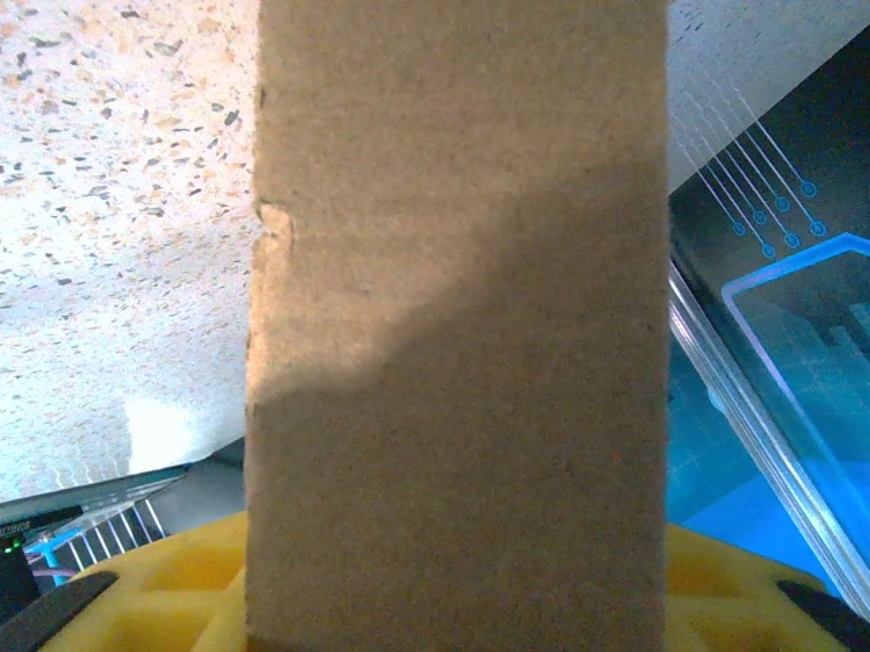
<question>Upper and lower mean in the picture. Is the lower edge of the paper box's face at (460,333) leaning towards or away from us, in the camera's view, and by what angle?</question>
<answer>1° away</answer>
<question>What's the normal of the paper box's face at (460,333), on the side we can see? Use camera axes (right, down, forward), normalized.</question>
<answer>(-0.04, 0.00, -1.00)</answer>
